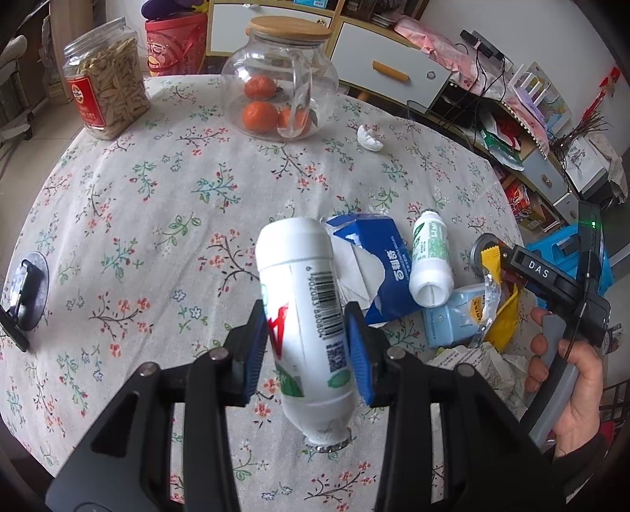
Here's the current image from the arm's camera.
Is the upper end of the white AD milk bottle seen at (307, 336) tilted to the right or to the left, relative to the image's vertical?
Left
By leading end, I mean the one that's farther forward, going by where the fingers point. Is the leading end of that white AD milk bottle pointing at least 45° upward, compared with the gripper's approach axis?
Yes
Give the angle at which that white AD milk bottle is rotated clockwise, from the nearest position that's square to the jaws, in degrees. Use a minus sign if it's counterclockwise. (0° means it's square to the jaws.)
-11
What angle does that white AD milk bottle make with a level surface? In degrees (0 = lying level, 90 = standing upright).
10°
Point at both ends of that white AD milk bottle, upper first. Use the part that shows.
(288, 218) and (328, 452)
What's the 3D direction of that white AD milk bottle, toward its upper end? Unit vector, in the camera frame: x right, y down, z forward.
x=-0.17, y=-0.97, z=0.19
